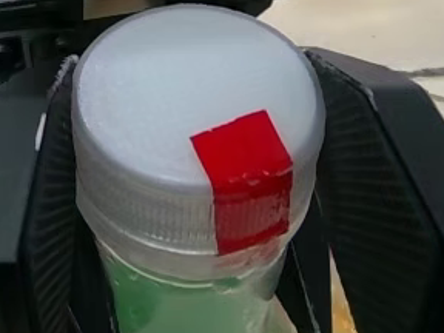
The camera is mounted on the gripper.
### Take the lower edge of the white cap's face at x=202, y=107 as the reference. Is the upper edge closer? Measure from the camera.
No.

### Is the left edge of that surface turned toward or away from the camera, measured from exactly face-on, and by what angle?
5 deg toward the camera.

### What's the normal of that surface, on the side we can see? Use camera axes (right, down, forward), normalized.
[0.08, -0.60, -0.79]

